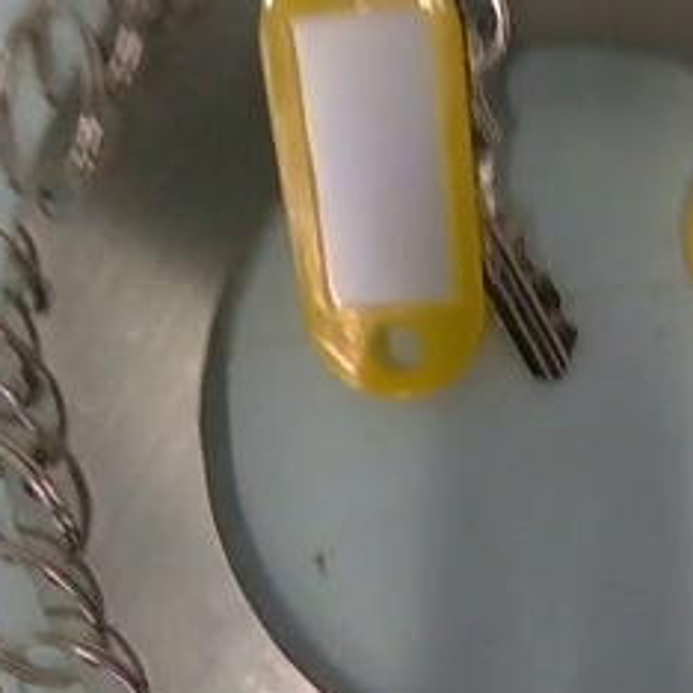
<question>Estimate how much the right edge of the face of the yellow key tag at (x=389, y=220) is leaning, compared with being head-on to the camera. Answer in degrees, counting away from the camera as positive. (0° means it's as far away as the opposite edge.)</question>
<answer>-4</answer>
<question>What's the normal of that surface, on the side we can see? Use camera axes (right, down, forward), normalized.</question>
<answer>[-0.10, 0.07, -0.99]</answer>
